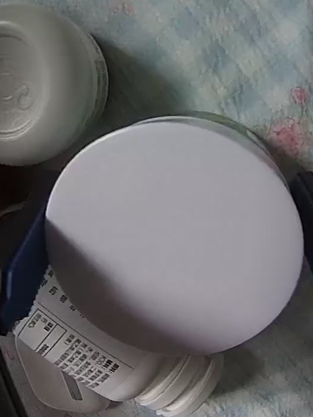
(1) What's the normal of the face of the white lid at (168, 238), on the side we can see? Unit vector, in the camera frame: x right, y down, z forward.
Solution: [-0.23, 0.29, -0.93]
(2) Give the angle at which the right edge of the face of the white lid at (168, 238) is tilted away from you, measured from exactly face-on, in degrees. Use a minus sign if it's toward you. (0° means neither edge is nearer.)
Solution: -12
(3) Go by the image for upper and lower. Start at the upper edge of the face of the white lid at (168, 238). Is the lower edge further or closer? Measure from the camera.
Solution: further
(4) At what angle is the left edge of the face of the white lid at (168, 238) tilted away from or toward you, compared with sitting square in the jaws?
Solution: away by 11 deg
